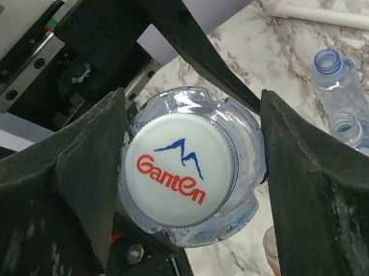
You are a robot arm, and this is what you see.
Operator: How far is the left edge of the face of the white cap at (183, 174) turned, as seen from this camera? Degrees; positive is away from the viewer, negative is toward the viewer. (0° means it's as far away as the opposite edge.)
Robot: 7
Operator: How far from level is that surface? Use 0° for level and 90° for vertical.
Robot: 40°.
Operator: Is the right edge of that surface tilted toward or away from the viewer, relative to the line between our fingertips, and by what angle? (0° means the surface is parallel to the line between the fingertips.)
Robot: Toward by 1°.
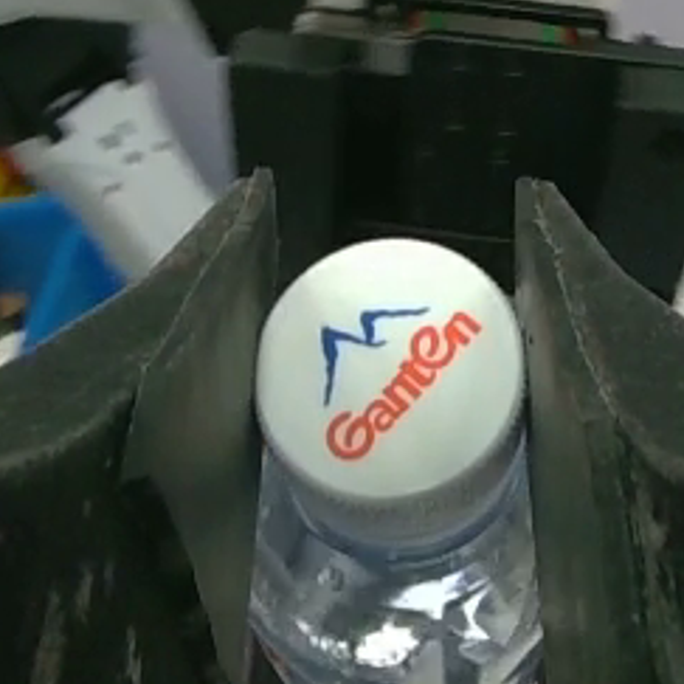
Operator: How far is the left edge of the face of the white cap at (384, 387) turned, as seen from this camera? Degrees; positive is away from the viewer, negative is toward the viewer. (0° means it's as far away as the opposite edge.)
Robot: 3
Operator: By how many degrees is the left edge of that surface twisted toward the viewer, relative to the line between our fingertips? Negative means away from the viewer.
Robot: 1
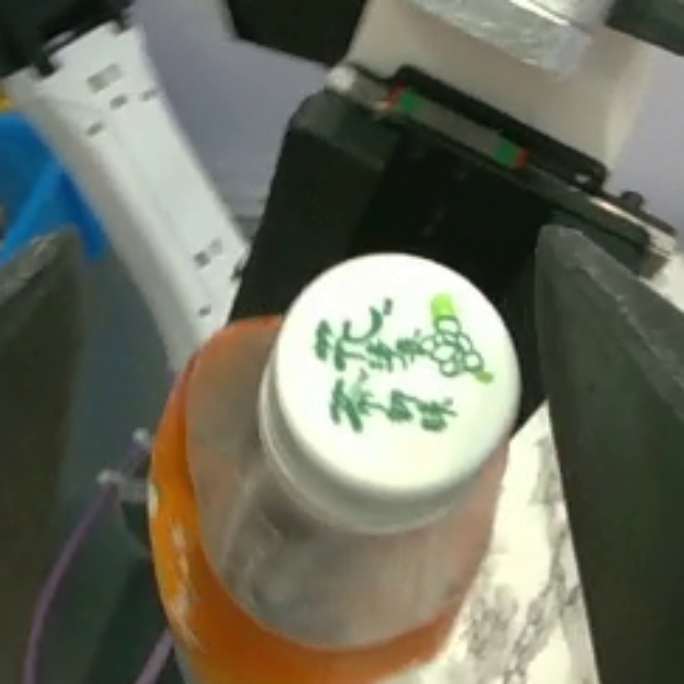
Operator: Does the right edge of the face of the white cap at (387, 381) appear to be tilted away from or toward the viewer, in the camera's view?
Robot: Away.
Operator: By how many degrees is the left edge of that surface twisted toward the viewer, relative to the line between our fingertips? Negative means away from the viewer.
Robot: 7
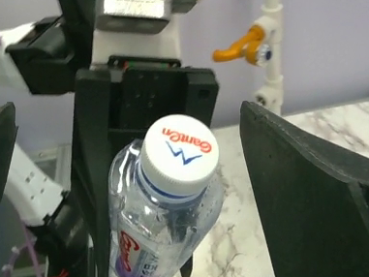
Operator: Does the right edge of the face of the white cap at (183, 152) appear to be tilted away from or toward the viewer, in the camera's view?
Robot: Away.
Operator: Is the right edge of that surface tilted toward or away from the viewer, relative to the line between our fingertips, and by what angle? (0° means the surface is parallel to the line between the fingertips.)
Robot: Away by 7°.
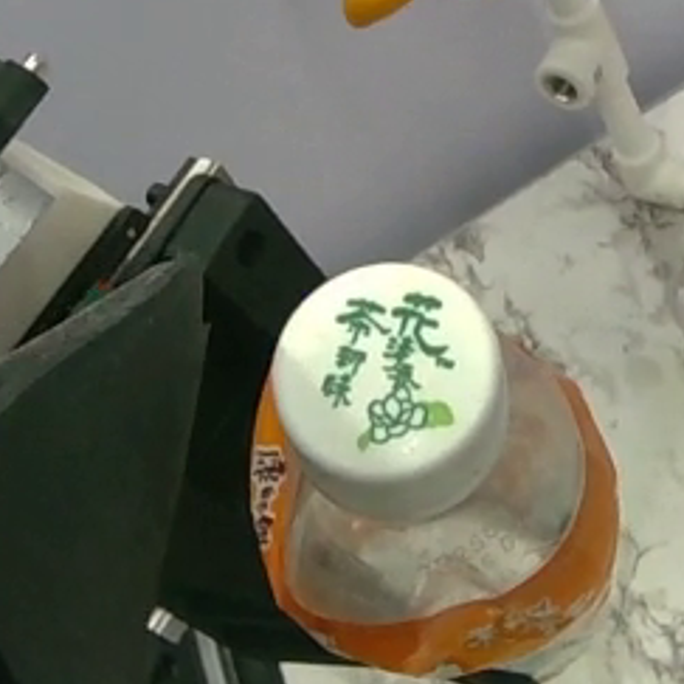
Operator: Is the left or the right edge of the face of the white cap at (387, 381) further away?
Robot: Left.
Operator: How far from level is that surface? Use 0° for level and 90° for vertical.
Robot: 25°.
